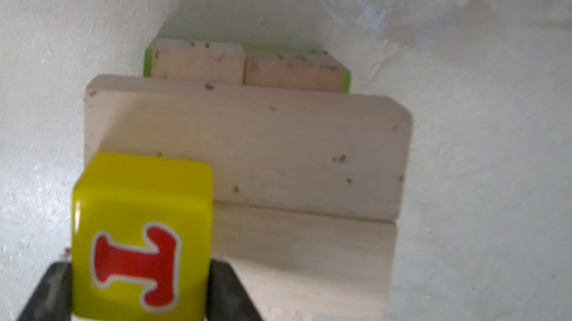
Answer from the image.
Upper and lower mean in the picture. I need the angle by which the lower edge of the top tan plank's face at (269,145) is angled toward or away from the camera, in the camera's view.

Away by 21°

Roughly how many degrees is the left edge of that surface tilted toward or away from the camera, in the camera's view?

Toward by 7°

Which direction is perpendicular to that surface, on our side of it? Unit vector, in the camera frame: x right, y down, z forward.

[0.15, 0.38, -0.91]

